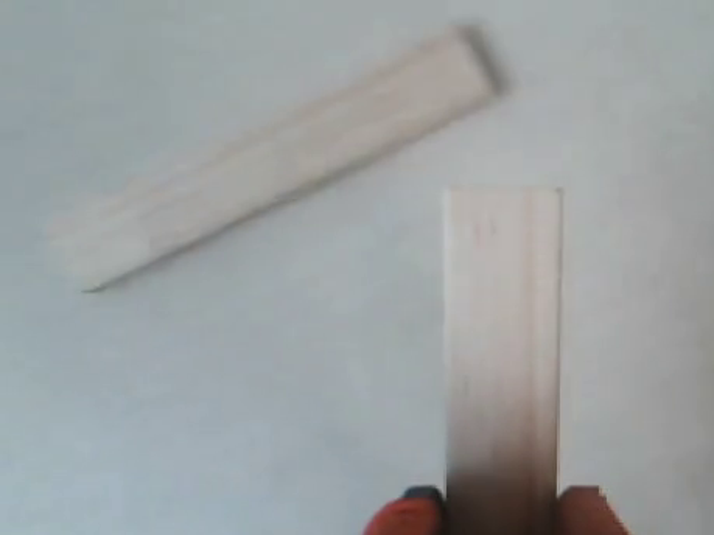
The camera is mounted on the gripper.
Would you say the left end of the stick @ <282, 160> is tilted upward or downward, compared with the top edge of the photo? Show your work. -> Ends: left <62, 265>; right <483, 63>
Result: Down.
